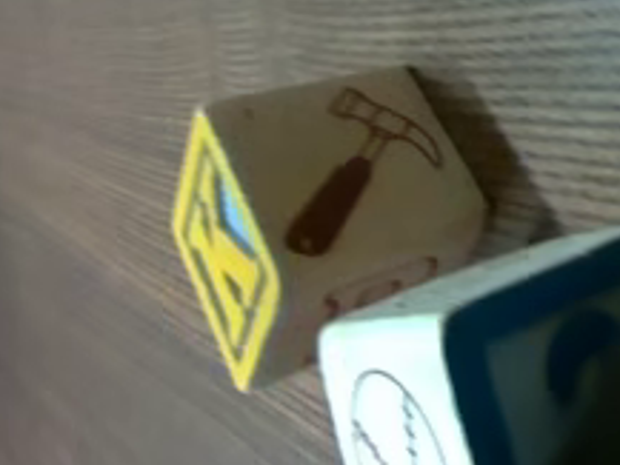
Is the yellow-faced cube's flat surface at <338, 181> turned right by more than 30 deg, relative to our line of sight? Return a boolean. false
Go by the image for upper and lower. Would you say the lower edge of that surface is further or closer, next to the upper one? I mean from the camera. closer
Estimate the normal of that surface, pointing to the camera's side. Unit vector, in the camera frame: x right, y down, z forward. (0.17, -0.53, -0.83)
